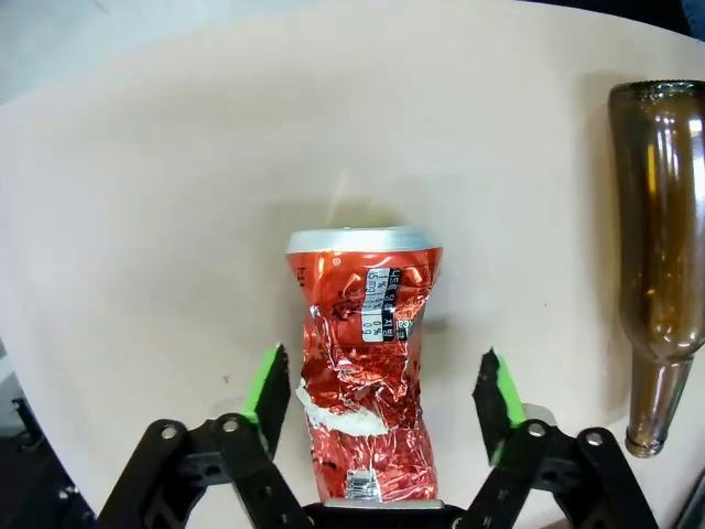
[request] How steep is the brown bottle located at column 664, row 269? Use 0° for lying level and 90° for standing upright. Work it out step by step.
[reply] Ends: upper column 640, row 82; lower column 644, row 457
Axis, lower to upper (right, down, forward): [-0.30, -0.91, -0.27]
Up: [0.07, 0.26, -0.96]
Result: 0 degrees
